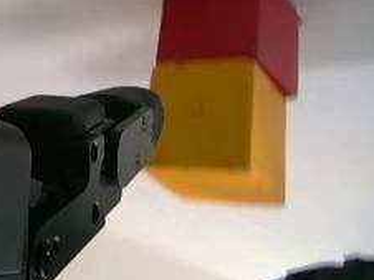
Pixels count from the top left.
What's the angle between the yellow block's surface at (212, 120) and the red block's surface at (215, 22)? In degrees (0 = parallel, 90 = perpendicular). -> 6 deg
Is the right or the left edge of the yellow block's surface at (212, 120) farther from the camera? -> Left
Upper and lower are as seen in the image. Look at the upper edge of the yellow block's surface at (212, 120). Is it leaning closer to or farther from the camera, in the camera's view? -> Farther
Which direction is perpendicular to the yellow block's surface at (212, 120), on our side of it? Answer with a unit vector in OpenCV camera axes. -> x=-0.42, y=-0.33, z=-0.85
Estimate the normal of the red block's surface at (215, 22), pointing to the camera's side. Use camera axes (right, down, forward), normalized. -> x=-0.45, y=-0.41, z=-0.79
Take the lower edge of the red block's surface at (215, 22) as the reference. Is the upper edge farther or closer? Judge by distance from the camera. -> Farther
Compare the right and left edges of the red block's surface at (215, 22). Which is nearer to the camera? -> Right
